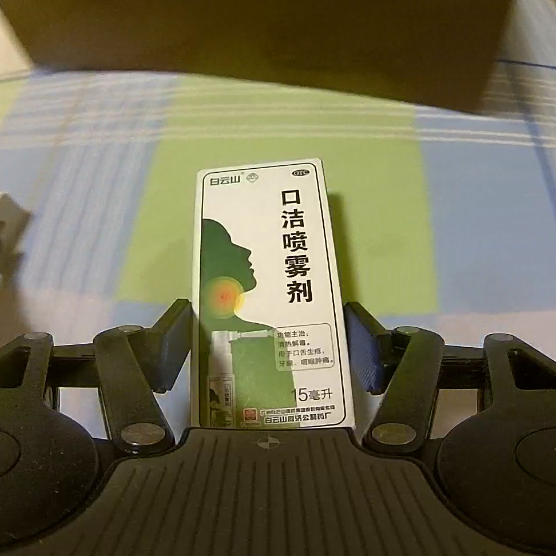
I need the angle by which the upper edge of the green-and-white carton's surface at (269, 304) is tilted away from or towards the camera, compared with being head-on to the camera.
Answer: Away by 17°
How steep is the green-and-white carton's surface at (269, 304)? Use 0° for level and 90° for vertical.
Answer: 1°
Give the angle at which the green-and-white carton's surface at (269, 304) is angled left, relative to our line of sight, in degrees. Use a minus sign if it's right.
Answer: 6
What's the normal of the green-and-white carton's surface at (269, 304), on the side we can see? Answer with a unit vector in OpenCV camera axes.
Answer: x=-0.08, y=-0.35, z=-0.93
